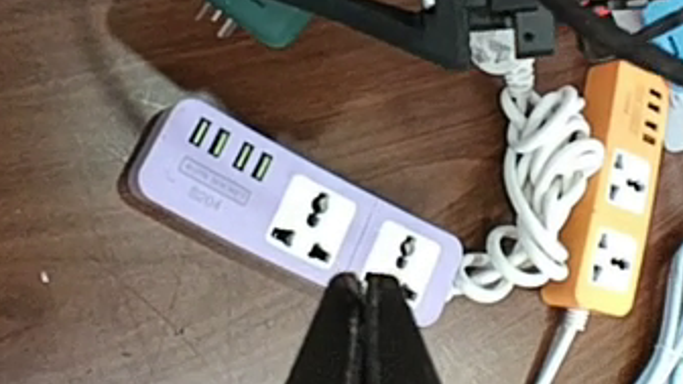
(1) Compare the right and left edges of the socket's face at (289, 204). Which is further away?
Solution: Right
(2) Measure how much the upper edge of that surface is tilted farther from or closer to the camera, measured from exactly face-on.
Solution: 0°
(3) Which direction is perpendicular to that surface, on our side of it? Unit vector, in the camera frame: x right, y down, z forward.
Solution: x=0.41, y=-0.02, z=-0.91
